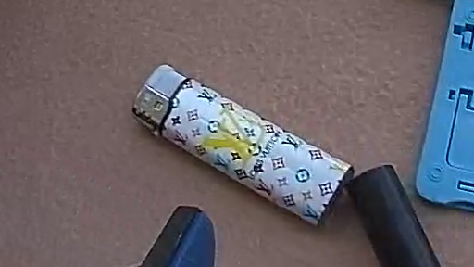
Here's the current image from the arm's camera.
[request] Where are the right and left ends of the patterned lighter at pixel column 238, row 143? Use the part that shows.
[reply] column 334, row 199 and column 144, row 83
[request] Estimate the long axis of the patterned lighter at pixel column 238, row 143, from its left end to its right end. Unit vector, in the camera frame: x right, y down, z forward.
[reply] x=0.79, y=0.47, z=-0.40
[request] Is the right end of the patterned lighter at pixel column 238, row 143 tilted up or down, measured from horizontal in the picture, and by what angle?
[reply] 31° down
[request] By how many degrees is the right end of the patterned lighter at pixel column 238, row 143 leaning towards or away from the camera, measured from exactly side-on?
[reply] 24° towards the camera
